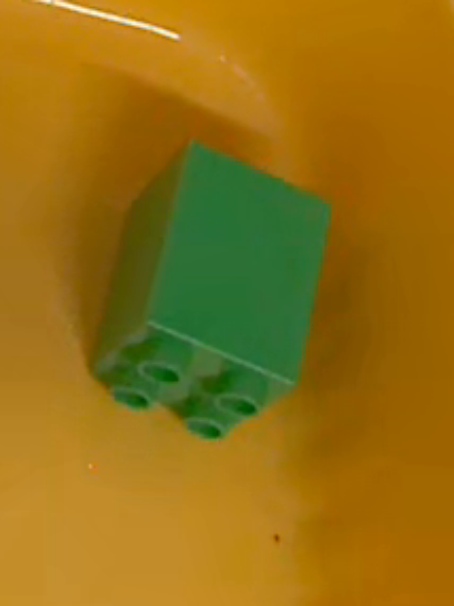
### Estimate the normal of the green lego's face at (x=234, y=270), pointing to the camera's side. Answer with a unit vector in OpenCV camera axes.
(0.38, -0.33, -0.86)

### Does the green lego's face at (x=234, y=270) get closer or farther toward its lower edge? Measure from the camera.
Closer.

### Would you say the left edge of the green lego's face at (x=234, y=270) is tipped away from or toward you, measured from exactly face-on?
Toward me.

